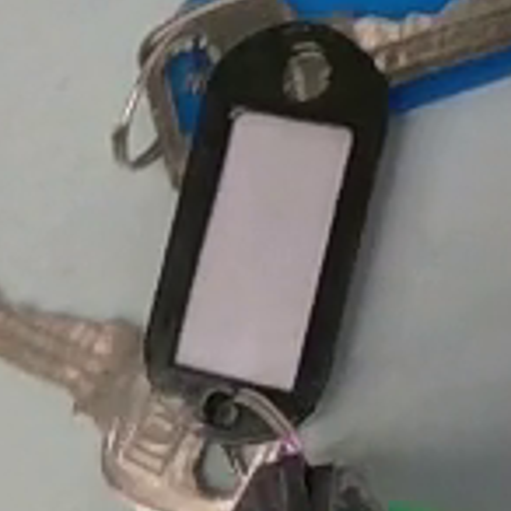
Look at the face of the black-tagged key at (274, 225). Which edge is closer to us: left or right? right
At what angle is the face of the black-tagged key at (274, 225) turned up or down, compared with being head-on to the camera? 5 degrees up
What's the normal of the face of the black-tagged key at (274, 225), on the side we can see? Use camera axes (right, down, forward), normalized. [-0.19, -0.07, -0.98]
